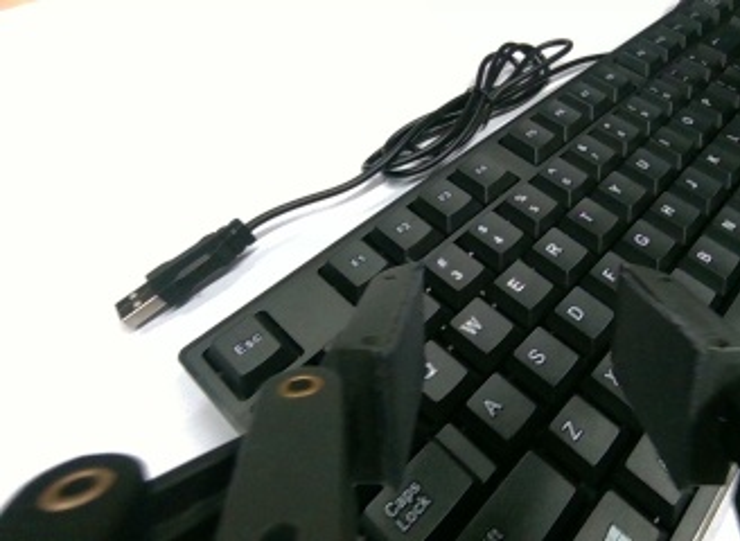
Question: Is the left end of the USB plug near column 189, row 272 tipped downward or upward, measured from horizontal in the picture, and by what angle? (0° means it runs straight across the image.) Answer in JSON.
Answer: {"direction": "down", "degrees": 36}

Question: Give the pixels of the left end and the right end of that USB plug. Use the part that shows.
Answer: column 122, row 320 and column 249, row 228

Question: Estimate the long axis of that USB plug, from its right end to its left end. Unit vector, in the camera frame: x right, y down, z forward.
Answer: [-0.73, 0.64, -0.25]

